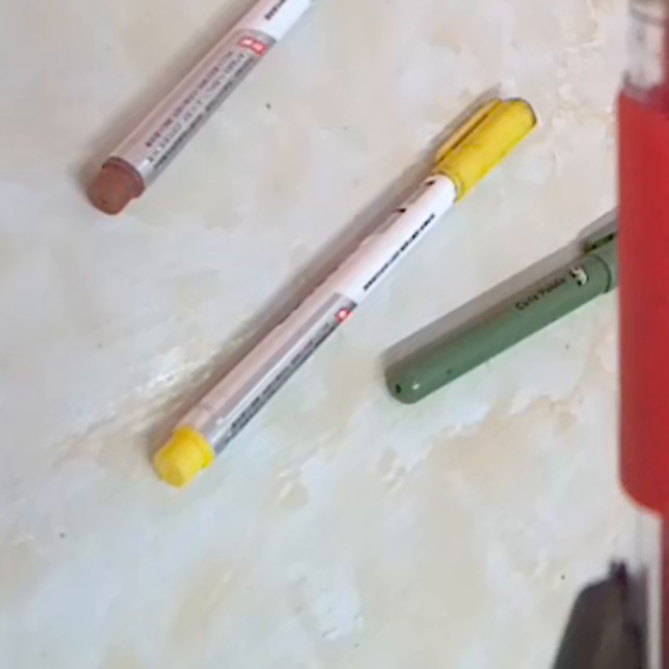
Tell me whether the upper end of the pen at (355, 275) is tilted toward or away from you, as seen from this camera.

away

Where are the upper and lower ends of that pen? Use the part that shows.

(524, 101) and (160, 475)

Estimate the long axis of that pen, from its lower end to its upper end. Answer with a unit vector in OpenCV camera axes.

x=0.60, y=-0.60, z=0.53

